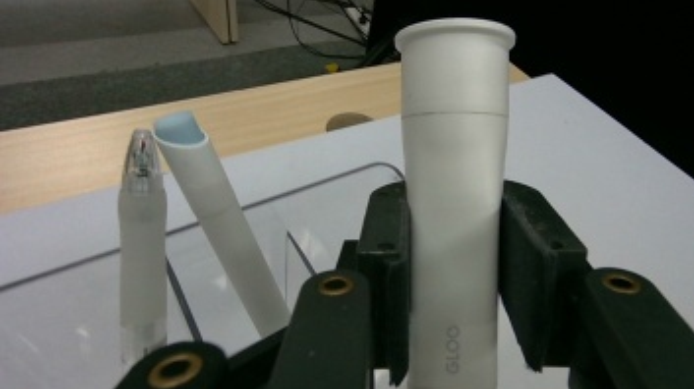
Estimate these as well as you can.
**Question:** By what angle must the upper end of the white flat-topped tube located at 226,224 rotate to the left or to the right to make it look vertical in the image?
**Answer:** turn it 27 degrees to the right

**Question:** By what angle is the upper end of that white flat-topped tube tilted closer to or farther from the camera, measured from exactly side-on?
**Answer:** 27 degrees closer to the camera

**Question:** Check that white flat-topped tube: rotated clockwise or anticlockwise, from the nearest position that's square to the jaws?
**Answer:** anticlockwise

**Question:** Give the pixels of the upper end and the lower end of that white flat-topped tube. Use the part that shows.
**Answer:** 169,115 and 279,328

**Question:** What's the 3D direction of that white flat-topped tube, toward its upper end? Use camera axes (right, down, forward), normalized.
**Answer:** (-0.28, -0.84, -0.47)

